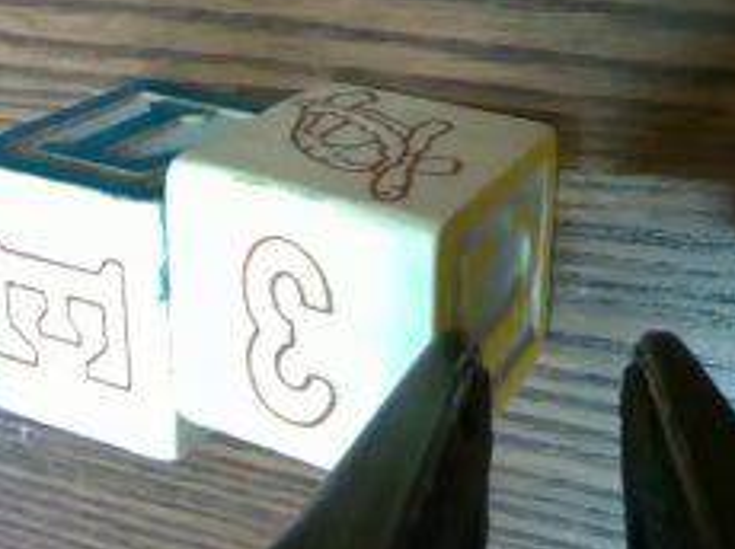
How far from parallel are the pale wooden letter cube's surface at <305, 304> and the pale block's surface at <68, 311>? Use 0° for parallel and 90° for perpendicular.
1 deg
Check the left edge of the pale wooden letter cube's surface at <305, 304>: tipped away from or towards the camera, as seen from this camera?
away
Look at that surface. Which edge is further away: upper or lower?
lower
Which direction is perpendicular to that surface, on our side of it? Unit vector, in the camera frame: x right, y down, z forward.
(-0.51, 0.41, -0.76)
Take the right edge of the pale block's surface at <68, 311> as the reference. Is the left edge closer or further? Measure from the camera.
further
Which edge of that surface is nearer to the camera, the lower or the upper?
upper
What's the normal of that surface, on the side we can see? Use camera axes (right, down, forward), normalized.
(-0.50, 0.42, -0.76)
